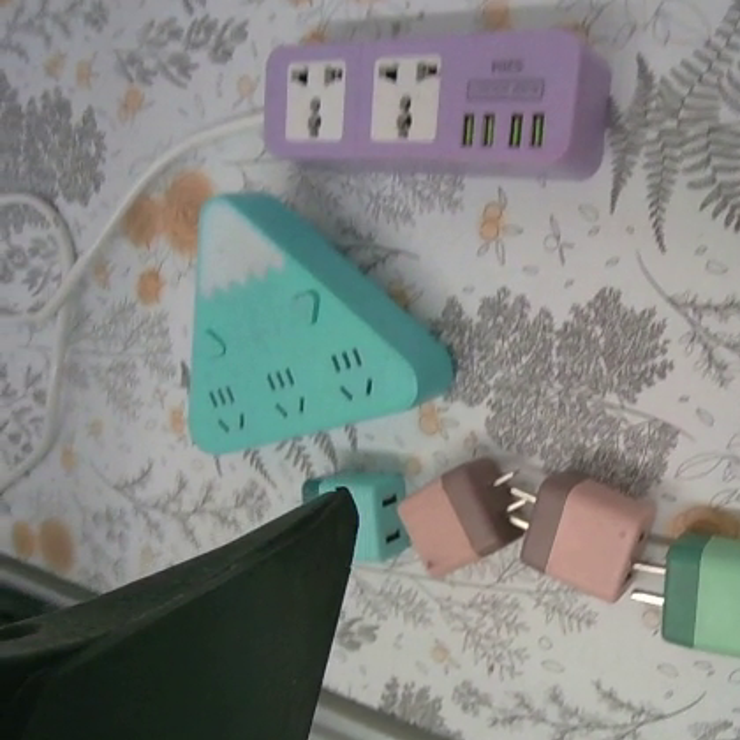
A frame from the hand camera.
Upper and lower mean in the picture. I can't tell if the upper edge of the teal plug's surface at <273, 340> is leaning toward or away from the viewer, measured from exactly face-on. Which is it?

toward

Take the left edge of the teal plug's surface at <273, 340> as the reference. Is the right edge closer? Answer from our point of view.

yes

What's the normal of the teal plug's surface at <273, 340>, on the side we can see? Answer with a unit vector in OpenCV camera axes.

[-0.59, 0.24, -0.77]

